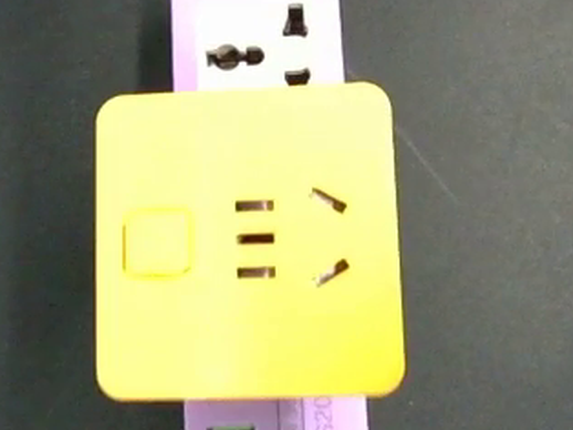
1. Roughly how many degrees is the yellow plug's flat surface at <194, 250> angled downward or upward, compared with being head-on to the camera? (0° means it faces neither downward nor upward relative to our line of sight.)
downward by 2 degrees
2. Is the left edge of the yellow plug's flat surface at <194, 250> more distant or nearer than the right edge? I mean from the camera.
more distant
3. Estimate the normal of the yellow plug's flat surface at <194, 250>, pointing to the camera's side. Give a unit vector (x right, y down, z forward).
[-0.10, -0.01, -1.00]
